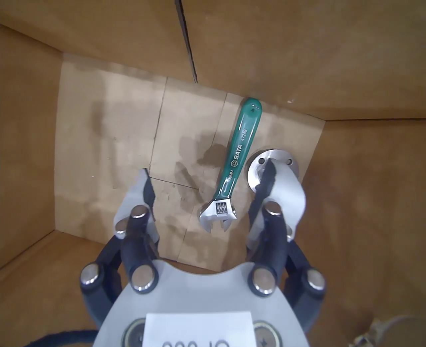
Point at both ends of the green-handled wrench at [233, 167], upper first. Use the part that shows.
[254, 98] and [211, 233]
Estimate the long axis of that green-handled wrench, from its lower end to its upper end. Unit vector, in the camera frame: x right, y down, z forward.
x=0.27, y=-0.92, z=-0.28
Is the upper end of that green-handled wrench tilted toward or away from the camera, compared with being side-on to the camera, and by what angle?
toward by 14 degrees
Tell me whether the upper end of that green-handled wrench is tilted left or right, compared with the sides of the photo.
right
